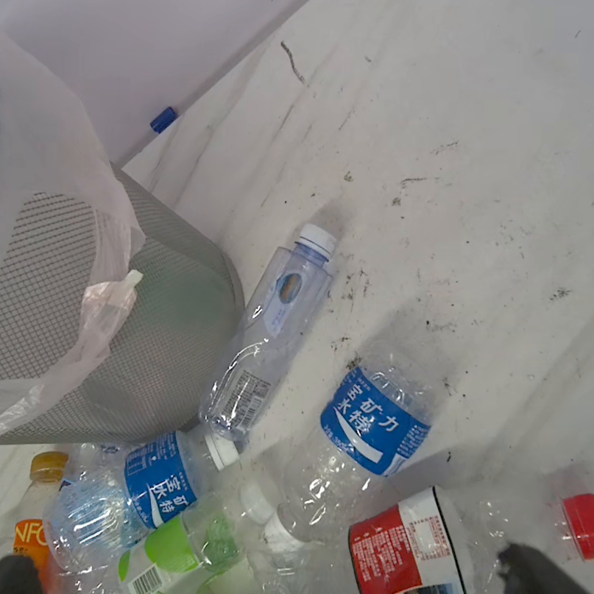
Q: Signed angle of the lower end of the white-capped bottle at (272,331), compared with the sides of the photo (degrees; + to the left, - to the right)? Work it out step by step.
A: Ends: lower (220,434); upper (324,229)
Result: 27
